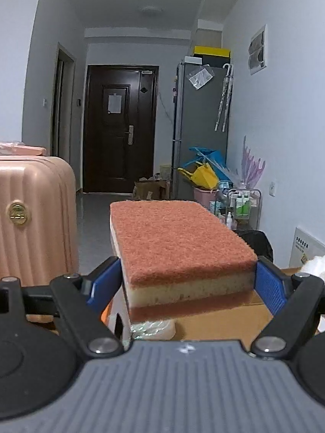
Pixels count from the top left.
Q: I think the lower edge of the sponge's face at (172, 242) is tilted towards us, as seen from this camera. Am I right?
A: yep
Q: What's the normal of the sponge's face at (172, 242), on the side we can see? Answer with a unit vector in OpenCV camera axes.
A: (0.00, -0.91, -0.41)
